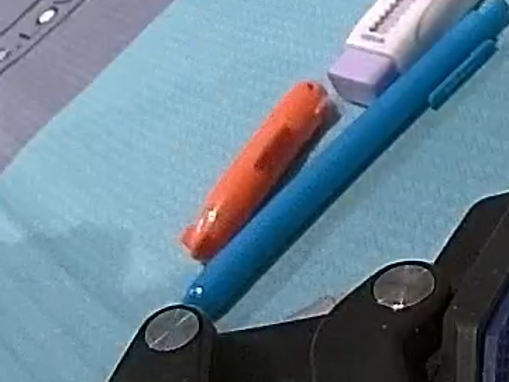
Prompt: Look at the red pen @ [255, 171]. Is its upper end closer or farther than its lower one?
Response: farther

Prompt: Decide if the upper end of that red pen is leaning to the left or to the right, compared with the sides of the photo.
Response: to the right

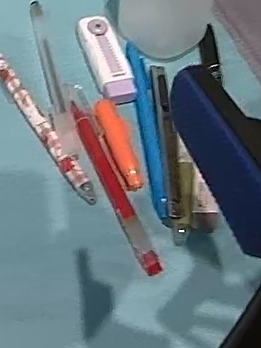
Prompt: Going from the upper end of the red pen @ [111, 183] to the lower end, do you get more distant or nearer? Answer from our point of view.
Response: nearer

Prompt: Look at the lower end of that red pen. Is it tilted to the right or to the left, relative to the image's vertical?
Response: to the right

